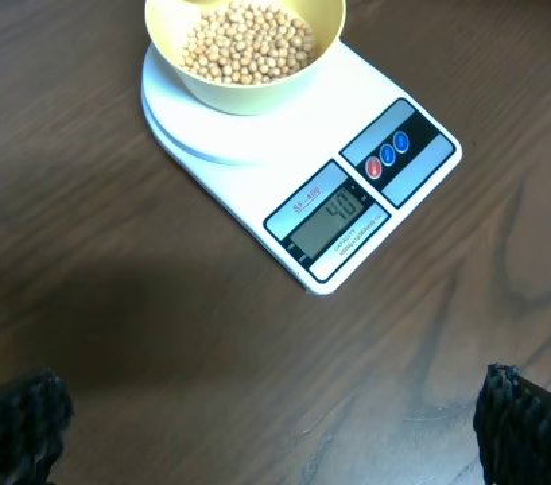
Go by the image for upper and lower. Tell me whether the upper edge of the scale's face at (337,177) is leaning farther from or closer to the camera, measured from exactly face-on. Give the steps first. Normal (right, down, forward): (0.11, -0.26, -0.96)
Result: Farther.
